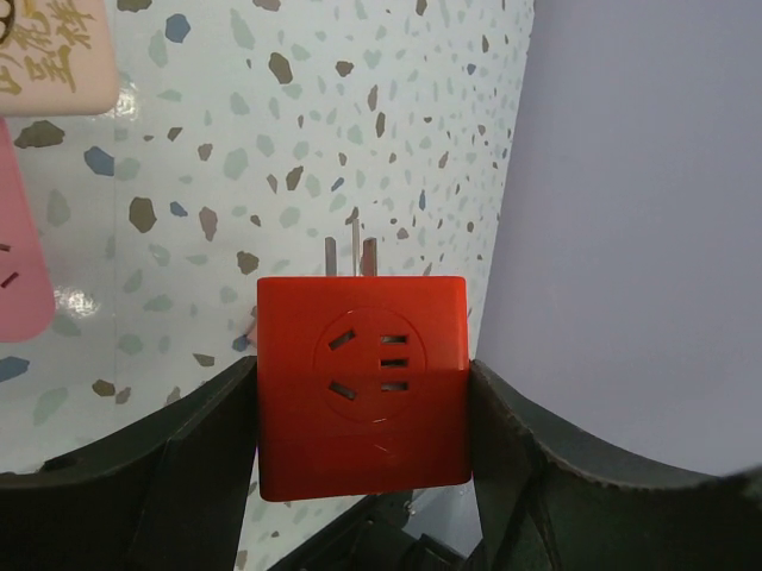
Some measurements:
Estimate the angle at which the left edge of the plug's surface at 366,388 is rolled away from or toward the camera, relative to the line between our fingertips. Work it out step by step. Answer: Normal (right, down, forward): (0.15, -0.09, -0.99)
Line between the fingertips: (1.00, 0.00, 0.00)
Result: 8° toward
